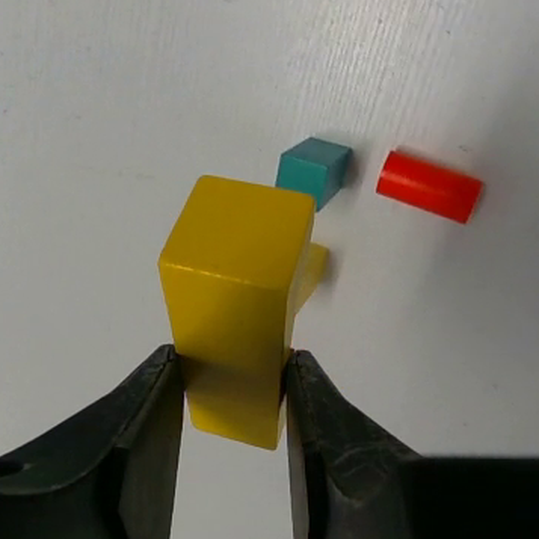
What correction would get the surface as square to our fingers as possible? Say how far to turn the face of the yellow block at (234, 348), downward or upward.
turn it 2 degrees upward
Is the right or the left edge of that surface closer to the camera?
the right edge
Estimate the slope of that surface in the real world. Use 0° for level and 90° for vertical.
28 degrees
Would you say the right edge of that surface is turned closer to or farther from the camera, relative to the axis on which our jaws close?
closer to the camera
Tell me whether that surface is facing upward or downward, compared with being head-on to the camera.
downward
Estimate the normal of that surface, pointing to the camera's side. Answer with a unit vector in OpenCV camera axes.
(-0.26, 0.75, -0.61)
